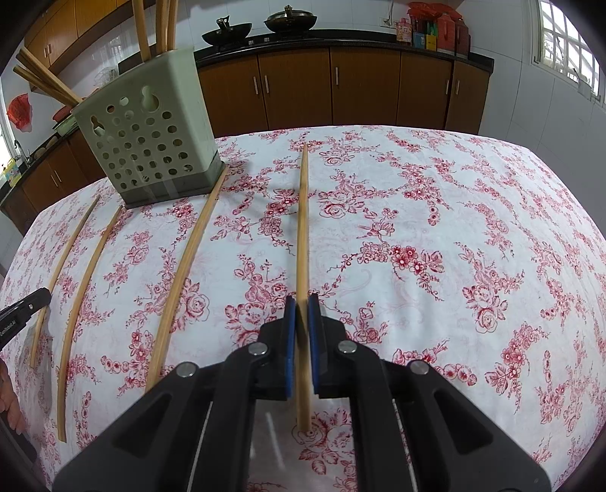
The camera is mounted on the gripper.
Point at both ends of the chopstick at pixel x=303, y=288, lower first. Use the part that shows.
x=302, y=432 and x=303, y=143
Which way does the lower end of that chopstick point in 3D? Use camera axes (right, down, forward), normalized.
(0.00, 0.76, -0.65)
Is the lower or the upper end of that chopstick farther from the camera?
the upper end
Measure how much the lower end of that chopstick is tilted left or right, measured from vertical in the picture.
0 degrees
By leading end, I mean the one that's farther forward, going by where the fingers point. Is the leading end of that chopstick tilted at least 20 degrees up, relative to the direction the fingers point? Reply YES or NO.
YES
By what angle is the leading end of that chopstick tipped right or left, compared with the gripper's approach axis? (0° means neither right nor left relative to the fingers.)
0 degrees
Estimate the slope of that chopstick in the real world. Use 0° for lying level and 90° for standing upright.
1 degree
